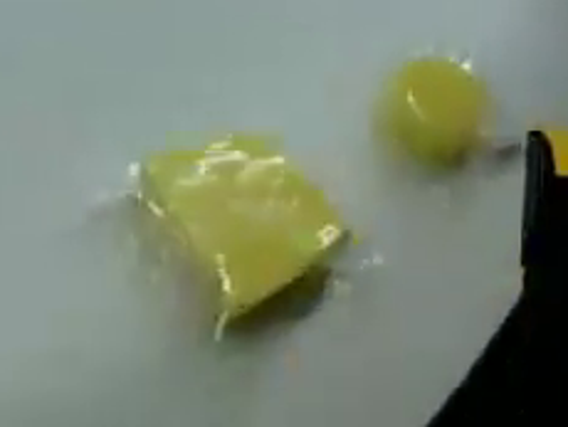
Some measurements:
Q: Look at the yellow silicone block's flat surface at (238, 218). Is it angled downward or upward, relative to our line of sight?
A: upward
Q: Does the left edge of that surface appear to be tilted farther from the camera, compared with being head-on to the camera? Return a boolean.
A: false
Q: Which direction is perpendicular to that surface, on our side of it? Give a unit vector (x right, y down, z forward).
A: x=0.36, y=-0.54, z=-0.76
